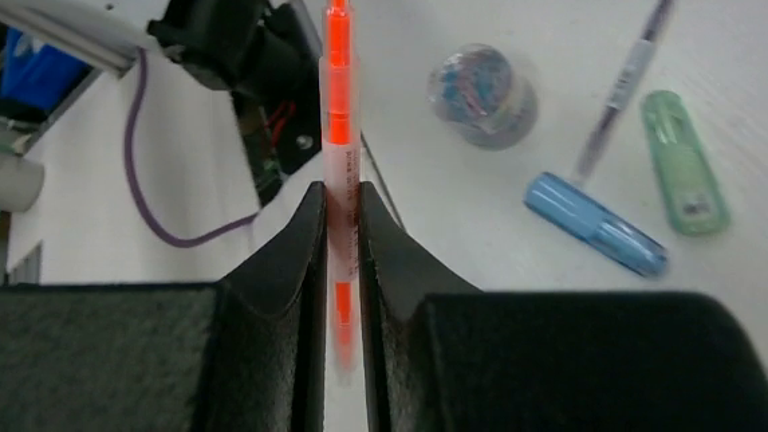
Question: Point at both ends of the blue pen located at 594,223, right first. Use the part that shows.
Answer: 663,271 and 532,181

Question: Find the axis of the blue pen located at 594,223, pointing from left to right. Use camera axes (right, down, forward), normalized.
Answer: x=0.62, y=0.58, z=-0.53

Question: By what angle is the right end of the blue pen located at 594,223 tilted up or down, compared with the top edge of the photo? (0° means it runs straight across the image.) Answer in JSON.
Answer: {"direction": "down", "degrees": 34}

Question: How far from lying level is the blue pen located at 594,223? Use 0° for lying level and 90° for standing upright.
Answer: 2 deg

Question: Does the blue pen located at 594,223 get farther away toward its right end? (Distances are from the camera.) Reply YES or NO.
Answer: NO

